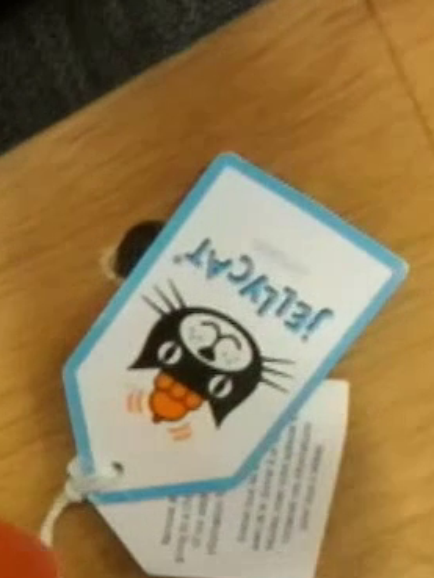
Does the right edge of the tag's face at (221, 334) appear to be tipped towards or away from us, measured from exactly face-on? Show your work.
Normal (right, down, forward): [0.20, -0.02, -0.98]
Result: away
